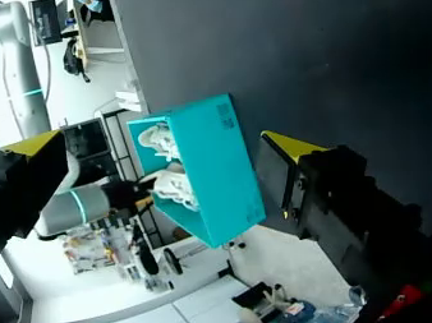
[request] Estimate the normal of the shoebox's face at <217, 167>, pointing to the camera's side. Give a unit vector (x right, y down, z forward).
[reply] (0.52, 0.09, -0.85)
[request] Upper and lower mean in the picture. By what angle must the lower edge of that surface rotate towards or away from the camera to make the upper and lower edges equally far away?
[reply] Turn it 7° towards the camera
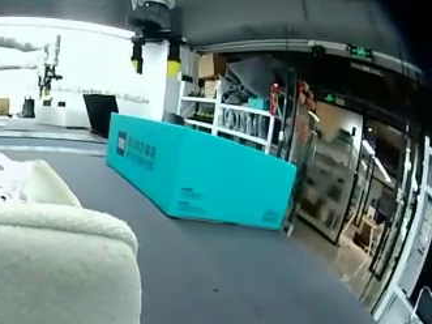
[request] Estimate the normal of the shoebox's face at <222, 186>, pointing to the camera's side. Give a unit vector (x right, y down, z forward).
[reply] (0.59, 0.24, -0.77)
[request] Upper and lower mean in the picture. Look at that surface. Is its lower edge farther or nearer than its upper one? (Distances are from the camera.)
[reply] Farther
